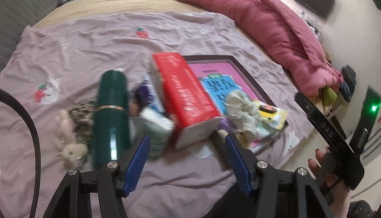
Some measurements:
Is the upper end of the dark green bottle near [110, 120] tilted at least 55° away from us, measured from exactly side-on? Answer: no
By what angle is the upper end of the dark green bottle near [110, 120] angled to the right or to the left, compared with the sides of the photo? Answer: 6° right
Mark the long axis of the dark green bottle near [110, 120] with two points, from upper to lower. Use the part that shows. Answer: [118, 70] and [108, 170]
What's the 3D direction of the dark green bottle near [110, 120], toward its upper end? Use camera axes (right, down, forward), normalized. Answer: (-0.21, -0.81, 0.54)
